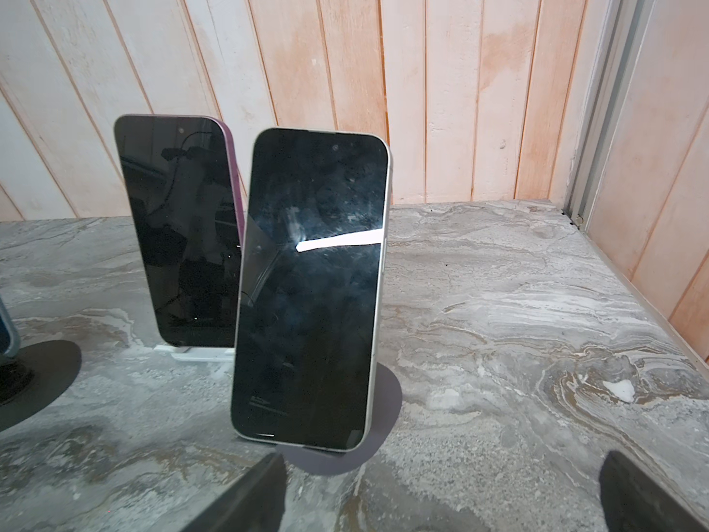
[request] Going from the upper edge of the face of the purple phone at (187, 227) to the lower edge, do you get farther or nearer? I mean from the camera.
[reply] Farther
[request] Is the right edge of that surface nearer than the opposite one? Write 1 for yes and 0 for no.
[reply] 1
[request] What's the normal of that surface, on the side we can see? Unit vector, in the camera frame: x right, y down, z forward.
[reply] (-0.24, 0.23, -0.94)
